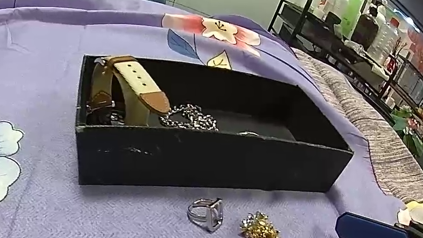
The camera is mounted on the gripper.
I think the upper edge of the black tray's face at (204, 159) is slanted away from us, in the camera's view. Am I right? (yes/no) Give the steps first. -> Normal (right, down, forward): (0.29, 0.56, -0.78)
Result: no
